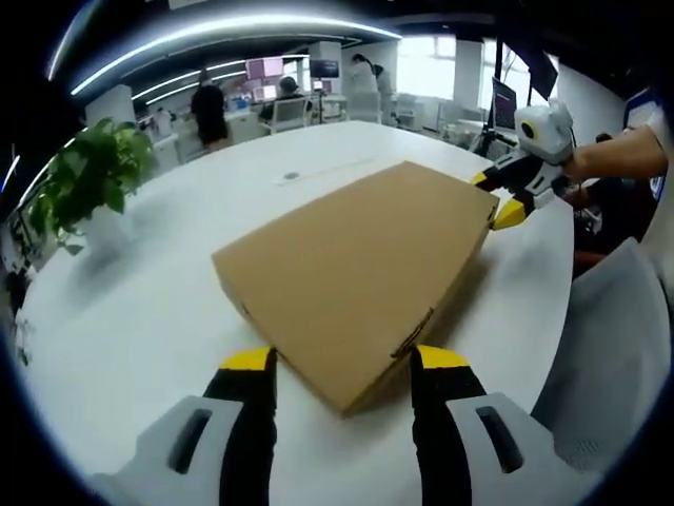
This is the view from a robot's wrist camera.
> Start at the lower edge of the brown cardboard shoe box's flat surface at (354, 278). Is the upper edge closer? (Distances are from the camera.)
No
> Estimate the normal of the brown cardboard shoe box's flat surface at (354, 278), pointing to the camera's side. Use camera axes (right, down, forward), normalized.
x=-0.01, y=-0.73, z=-0.69
